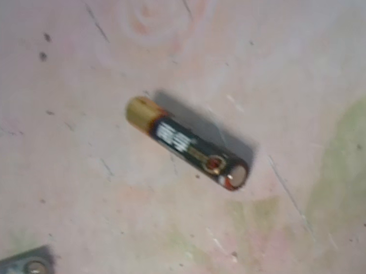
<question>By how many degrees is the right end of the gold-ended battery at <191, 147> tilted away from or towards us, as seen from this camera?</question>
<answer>towards by 43°</answer>
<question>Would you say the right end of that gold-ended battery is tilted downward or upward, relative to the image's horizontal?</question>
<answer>down</answer>
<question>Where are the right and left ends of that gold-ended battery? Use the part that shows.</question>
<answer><244, 183> and <127, 103></answer>
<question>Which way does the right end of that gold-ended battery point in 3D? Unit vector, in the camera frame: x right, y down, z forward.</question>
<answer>(0.62, 0.39, -0.68)</answer>
